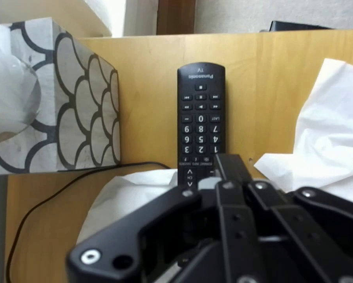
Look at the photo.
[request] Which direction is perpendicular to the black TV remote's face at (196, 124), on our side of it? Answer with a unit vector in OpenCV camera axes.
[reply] (-0.19, -0.02, -0.98)
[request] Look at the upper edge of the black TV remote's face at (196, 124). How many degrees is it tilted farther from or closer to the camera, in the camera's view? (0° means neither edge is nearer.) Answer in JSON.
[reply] {"direction": "farther", "degrees": 4}
